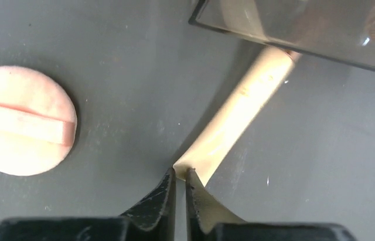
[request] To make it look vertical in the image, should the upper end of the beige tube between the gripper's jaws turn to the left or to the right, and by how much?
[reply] Turn it 37 deg left.
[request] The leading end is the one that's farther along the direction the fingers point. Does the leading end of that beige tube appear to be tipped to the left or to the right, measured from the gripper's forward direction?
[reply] Right.
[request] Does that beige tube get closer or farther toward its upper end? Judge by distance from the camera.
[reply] Farther.
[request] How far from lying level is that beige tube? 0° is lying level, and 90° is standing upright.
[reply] 1 deg.
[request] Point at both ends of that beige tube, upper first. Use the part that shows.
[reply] [287, 46] and [184, 182]
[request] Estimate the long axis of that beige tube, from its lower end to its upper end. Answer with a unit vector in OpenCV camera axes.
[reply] [0.61, -0.79, 0.08]
